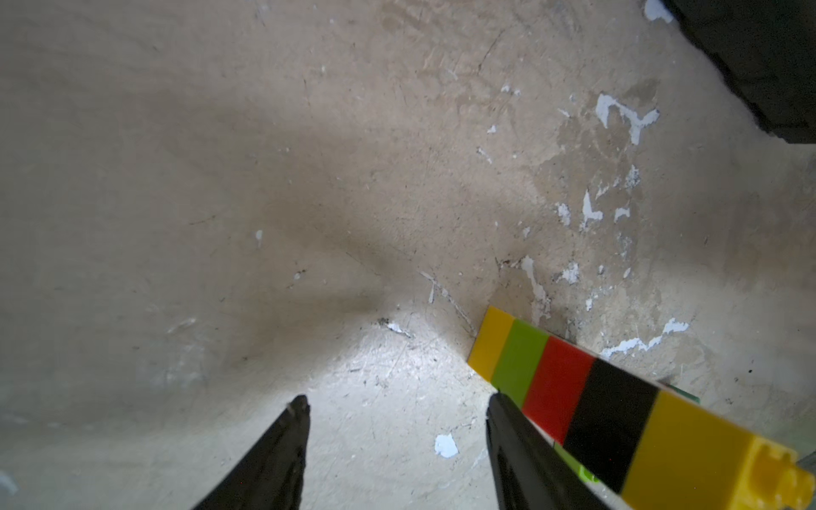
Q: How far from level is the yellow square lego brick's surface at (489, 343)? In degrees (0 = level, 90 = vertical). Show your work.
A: Normal (right, down, forward): x=-0.85, y=-0.35, z=-0.39
Up: x=0.39, y=0.14, z=-0.91
Result: 89°
